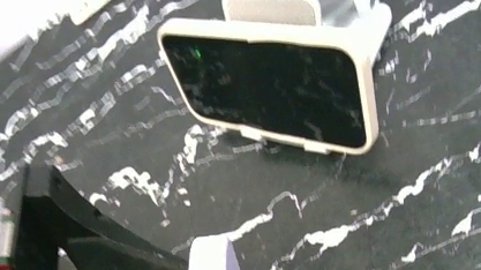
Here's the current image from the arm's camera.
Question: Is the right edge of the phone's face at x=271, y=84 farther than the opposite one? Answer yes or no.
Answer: no

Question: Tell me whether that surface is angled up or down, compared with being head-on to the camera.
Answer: down

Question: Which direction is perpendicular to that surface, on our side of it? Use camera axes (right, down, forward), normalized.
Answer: x=-0.55, y=0.64, z=-0.53

